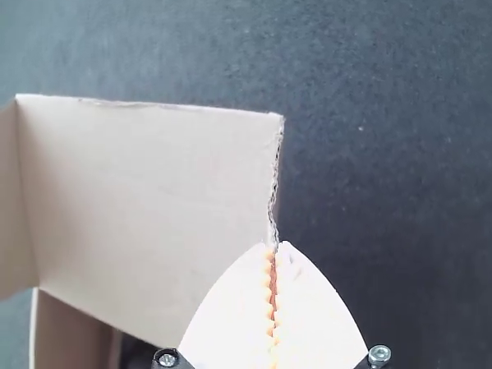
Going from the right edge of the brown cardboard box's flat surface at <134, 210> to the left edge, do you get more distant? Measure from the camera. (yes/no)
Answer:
Yes
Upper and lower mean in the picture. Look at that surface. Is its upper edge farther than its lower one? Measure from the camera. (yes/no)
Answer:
No
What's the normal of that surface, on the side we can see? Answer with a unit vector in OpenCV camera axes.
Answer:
[-0.39, 0.14, -0.91]
